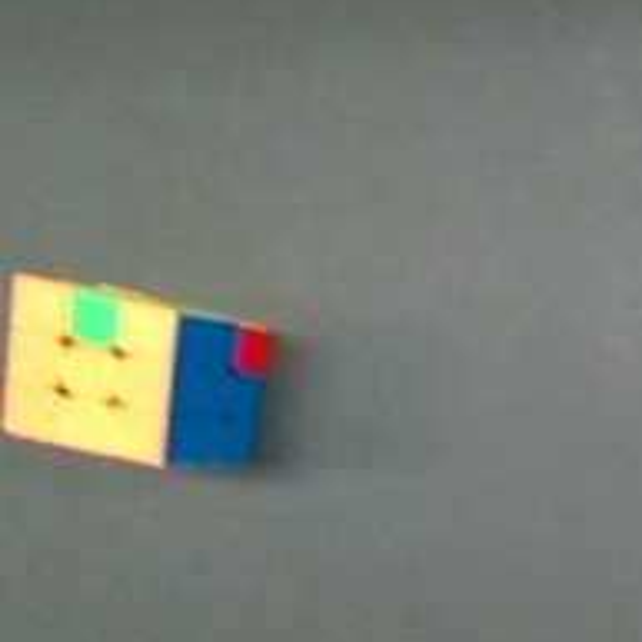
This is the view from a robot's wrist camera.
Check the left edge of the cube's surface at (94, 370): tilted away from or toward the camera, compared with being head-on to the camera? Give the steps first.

Normal (right, down, forward): (-0.47, -0.01, -0.88)
Result: away

